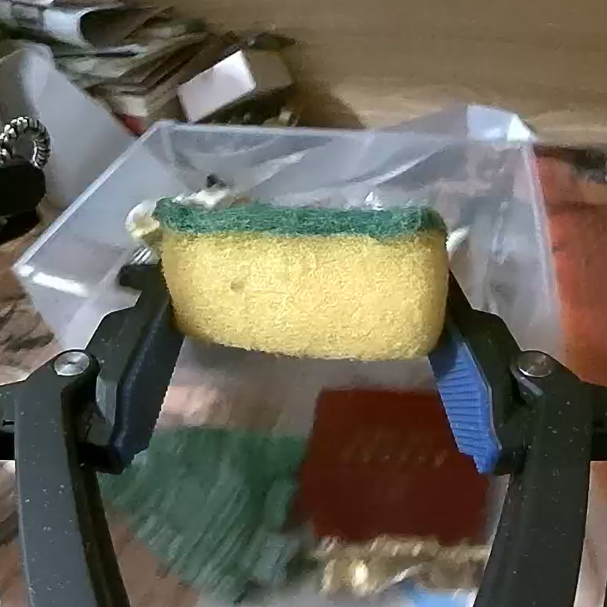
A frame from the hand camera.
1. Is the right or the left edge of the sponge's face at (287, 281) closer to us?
the right edge
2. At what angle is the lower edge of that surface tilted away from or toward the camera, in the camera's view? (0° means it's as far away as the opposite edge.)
away from the camera by 7°
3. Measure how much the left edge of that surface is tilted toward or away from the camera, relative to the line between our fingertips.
away from the camera by 18°
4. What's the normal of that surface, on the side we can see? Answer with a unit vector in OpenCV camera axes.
(-0.30, 0.16, -0.94)
